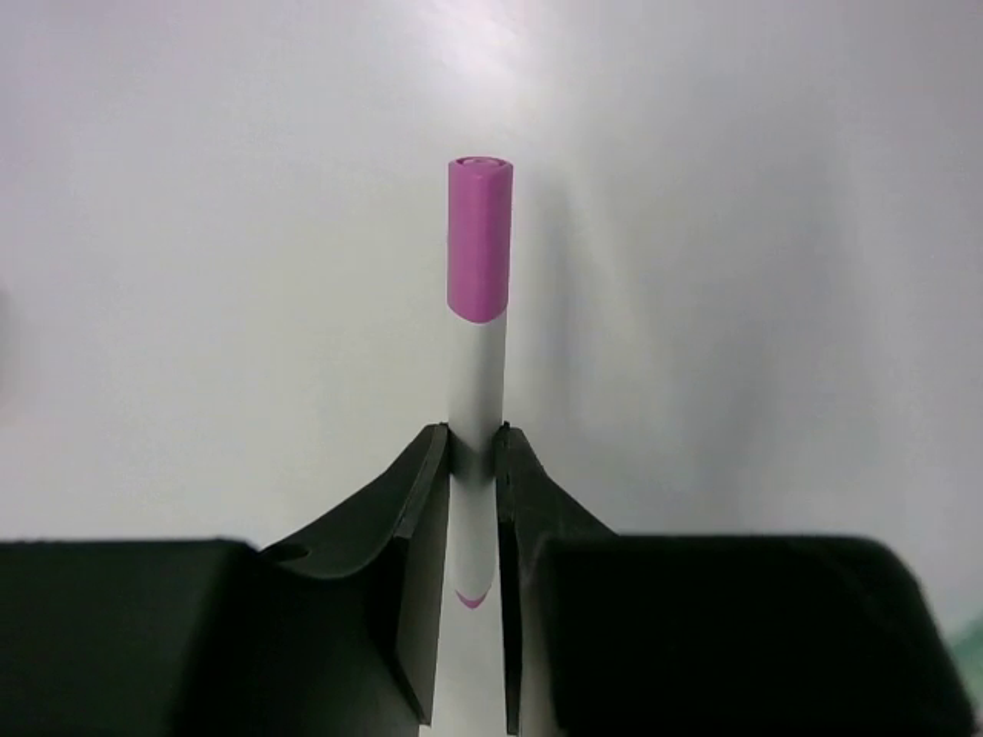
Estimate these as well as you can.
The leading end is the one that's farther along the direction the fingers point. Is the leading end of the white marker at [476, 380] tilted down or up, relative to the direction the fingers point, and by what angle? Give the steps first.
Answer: Ends: upper [483, 157]; lower [470, 607]
Axis, lower to upper (right, down, forward): (0.04, -0.86, -0.51)
Fingers: (0.00, -0.76, 0.65)
Result: 71° up
